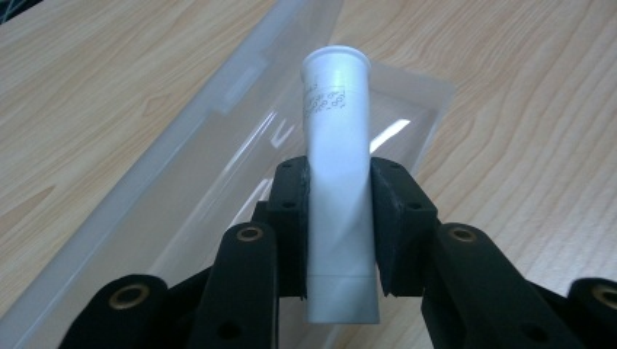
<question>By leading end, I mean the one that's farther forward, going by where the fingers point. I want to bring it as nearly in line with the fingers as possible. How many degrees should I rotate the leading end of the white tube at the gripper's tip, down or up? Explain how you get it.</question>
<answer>Ends: upper x=338, y=45; lower x=342, y=322
Axis, lower to upper (right, down, forward): [0.02, -0.96, 0.28]
Fingers: [0.00, -0.32, 0.95]
Result: Turn it down by 55°</answer>
